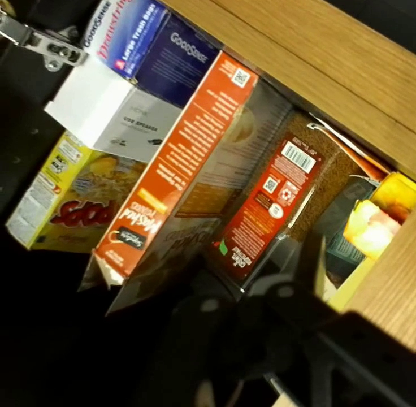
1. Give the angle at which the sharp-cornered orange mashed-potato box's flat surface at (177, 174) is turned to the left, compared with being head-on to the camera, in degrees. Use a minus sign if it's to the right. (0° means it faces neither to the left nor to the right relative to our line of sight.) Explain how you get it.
Normal (right, down, forward): [-0.50, -0.07, -0.86]
Result: 34
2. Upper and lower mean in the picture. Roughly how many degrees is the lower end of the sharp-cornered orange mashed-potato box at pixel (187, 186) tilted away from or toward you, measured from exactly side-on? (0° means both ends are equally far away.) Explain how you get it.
Ends: lower (106, 309); upper (259, 76)
Axis, upper to lower (right, down, forward): [-0.51, 0.83, 0.23]
Result: 14 degrees away from me.
